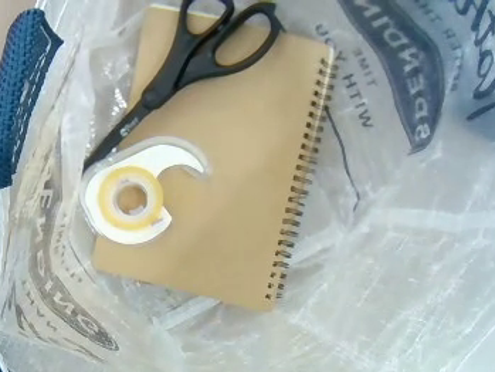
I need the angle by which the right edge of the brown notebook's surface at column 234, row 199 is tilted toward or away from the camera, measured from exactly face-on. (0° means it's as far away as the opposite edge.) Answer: 5 degrees away from the camera
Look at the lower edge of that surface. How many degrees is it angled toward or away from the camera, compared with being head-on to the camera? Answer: 3 degrees away from the camera
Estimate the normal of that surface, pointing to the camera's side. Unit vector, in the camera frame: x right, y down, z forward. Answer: x=0.11, y=0.03, z=-0.99
